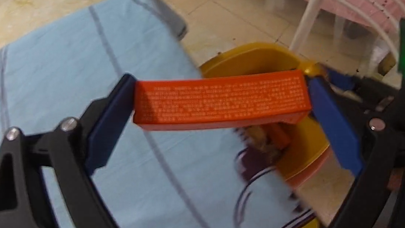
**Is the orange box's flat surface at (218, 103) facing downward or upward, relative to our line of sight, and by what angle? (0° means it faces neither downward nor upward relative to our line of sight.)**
15° upward

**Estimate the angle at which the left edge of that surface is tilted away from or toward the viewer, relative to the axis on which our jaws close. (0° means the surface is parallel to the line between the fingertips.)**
1° toward the viewer

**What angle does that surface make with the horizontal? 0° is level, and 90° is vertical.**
8°

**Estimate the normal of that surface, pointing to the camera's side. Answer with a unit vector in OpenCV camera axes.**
[-0.04, -0.21, -0.98]

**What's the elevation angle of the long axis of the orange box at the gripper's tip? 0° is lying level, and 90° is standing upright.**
2°

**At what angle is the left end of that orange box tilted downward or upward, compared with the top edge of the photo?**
5° downward

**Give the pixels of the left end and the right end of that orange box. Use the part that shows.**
(132, 106) and (309, 92)

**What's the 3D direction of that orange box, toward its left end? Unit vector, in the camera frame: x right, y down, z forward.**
[-1.00, 0.07, 0.02]

